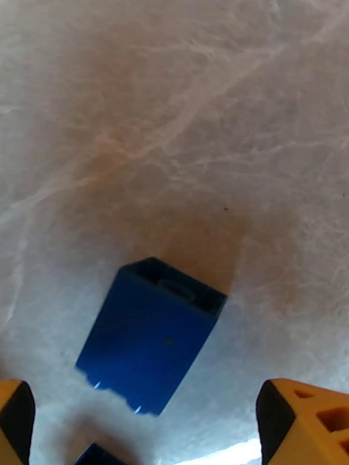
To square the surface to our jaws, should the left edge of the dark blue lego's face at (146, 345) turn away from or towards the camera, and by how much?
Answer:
turn it towards the camera by 16 deg
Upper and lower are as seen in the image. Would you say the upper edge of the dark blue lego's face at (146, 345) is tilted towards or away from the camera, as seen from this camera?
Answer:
towards the camera
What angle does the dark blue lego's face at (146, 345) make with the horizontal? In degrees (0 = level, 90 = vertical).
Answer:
4 deg
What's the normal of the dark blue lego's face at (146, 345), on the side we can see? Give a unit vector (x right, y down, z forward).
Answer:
(-0.18, 0.08, -0.98)
